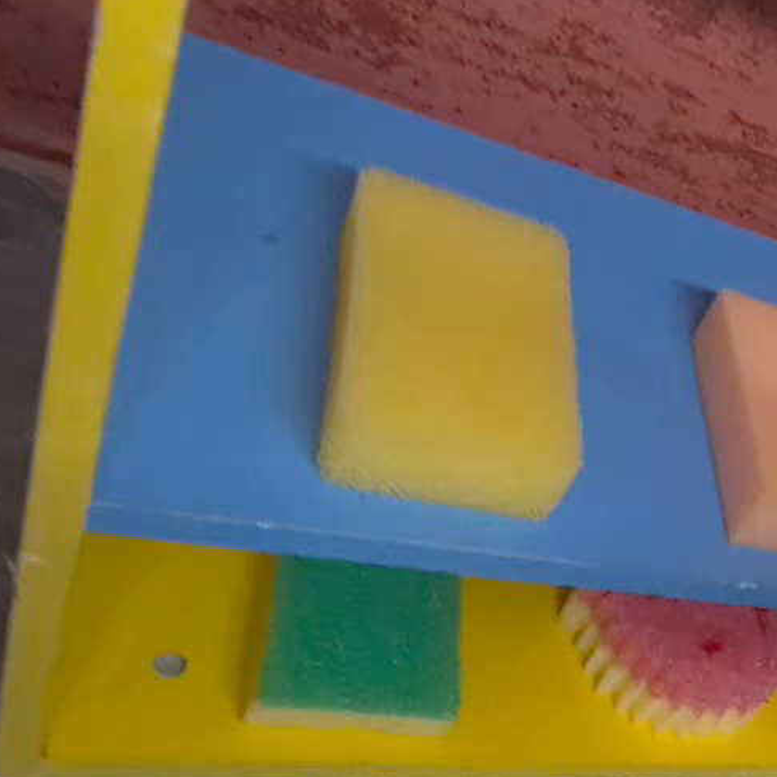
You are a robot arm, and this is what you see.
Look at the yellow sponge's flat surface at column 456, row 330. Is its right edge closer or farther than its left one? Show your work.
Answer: Normal (right, down, forward): [0.23, -0.65, -0.72]
Result: farther
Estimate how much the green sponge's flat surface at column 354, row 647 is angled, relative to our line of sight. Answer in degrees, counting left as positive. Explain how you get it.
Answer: Normal (right, down, forward): [0.22, -0.62, -0.75]
Result: -11
